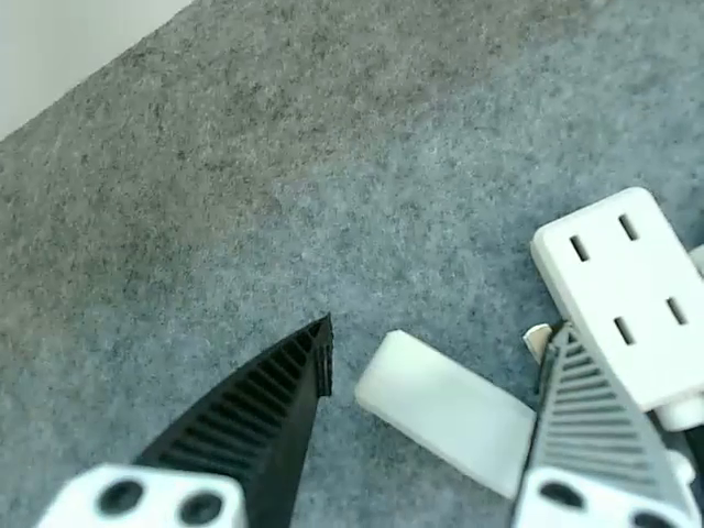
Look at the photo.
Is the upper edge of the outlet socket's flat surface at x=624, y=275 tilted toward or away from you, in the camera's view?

away from me

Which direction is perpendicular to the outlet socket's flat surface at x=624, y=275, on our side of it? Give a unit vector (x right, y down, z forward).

[-0.29, -0.16, -0.94]

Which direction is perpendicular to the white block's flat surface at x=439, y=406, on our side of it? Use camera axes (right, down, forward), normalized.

[-0.23, -0.22, -0.95]

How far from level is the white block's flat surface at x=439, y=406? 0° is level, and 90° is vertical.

3 degrees

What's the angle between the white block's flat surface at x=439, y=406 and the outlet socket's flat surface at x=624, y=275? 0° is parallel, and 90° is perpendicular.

5 degrees

